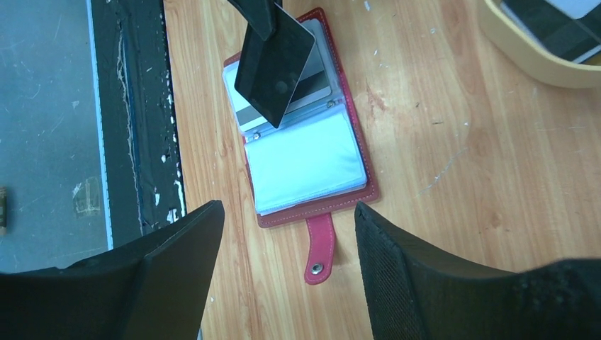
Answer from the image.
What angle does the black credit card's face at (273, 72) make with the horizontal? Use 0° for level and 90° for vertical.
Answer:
32 deg
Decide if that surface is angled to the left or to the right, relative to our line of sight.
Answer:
left
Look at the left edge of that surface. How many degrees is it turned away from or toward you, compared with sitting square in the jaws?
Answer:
away by 32 deg
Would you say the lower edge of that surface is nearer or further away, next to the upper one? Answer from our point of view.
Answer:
further away
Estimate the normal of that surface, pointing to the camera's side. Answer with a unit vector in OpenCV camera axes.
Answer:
[-0.53, 0.48, -0.70]
